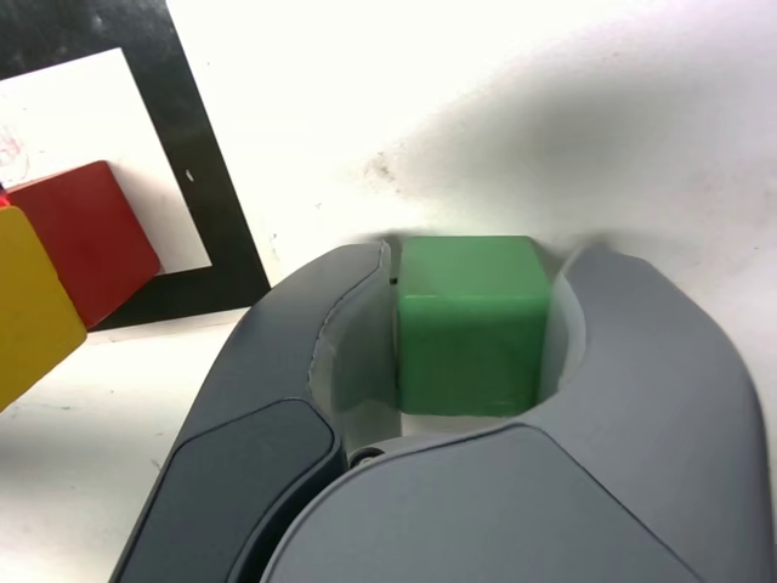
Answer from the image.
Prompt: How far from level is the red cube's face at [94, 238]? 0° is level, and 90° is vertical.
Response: 89 deg.

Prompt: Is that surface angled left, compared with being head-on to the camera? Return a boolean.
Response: False

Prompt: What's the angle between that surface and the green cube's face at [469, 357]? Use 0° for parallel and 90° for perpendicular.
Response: 87 deg.

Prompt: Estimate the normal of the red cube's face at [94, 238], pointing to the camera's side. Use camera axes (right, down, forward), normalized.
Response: (0.96, -0.16, -0.21)

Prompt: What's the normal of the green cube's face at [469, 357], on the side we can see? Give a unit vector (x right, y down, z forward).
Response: (-0.09, 0.38, -0.92)

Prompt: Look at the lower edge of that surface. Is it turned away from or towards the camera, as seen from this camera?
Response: Away from the camera.

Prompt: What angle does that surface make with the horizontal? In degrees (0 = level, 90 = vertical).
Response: 6 deg.

